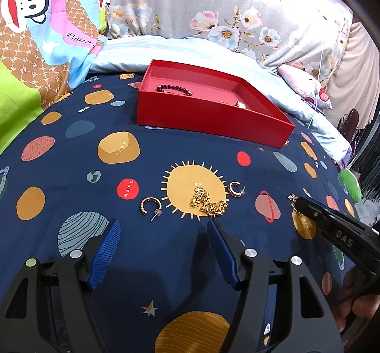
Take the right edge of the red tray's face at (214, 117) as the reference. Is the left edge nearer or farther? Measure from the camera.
nearer
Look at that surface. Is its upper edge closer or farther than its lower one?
closer
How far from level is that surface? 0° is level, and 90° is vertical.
89 degrees
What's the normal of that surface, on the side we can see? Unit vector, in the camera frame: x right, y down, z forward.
[0.08, 0.77, -0.63]
